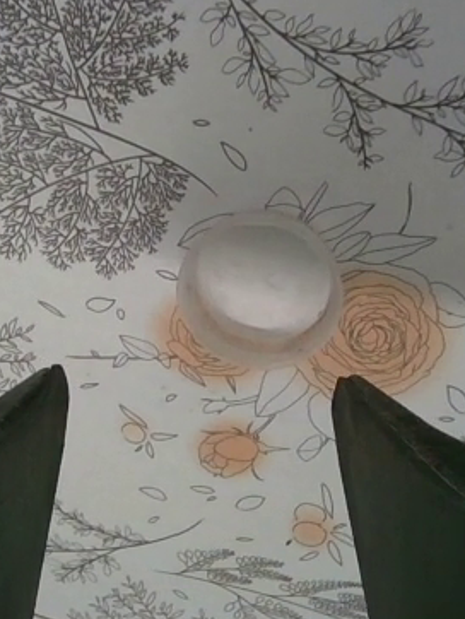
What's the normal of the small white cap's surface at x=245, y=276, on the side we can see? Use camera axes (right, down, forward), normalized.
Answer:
x=-0.35, y=0.28, z=-0.89
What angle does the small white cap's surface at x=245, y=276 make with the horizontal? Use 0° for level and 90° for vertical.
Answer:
15 deg
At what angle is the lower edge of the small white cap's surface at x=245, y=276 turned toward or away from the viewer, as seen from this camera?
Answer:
15 deg away
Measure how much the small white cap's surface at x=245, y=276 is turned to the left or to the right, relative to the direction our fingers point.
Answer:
26 deg left
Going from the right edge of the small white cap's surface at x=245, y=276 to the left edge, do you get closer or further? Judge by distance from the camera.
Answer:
further
